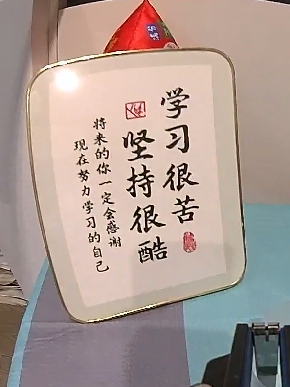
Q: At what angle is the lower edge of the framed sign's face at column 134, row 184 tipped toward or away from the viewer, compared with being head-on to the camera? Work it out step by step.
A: Normal (right, down, forward): x=0.10, y=0.10, z=-0.99
Result: Away by 4 degrees.
